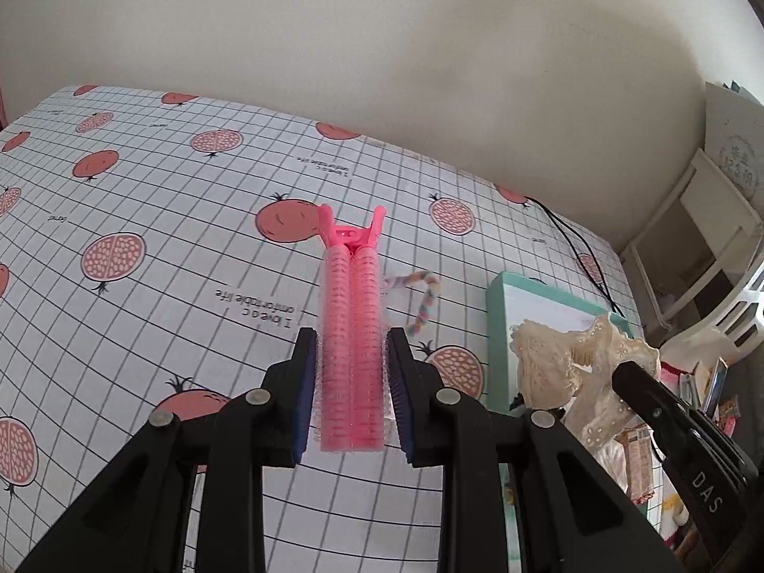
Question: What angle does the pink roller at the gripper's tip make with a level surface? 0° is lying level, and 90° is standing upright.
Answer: 5 deg

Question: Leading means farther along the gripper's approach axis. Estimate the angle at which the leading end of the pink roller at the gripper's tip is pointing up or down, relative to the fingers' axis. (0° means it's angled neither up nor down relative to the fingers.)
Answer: up by 39 deg

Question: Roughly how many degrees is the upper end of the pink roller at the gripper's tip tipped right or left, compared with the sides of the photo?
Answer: 0 deg

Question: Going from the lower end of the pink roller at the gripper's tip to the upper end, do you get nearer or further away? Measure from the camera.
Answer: further away

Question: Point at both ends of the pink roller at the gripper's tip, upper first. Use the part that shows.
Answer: <351, 204> and <352, 451>

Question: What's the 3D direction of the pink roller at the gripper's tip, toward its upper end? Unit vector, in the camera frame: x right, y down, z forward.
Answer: x=-0.05, y=-0.87, z=0.49

